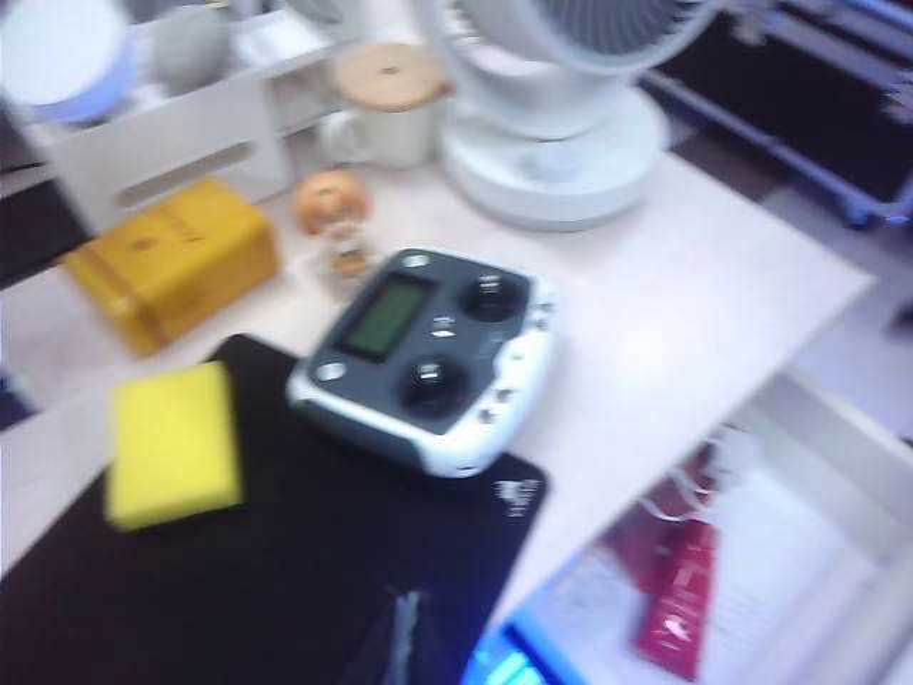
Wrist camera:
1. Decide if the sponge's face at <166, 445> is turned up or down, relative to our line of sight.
up
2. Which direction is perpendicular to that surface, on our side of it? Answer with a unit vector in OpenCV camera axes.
(0.03, -0.59, -0.81)
